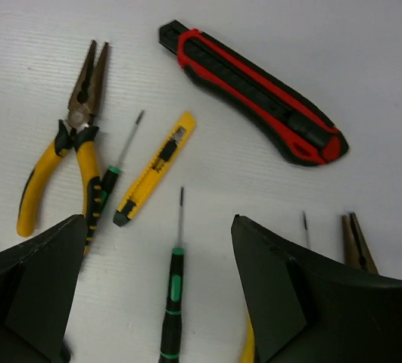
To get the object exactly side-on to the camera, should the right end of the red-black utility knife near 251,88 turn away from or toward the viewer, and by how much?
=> turn it 3° toward the viewer
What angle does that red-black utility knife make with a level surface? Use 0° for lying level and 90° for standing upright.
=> 1°
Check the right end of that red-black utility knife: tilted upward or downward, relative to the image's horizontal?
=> down
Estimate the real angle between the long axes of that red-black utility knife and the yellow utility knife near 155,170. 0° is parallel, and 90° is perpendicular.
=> 88°
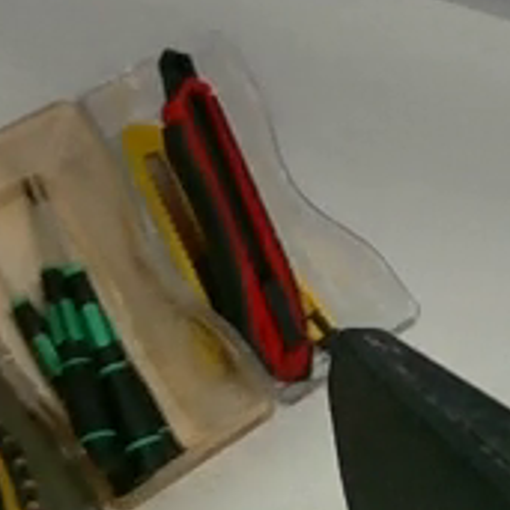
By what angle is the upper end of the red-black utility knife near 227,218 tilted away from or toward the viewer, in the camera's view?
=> 0°
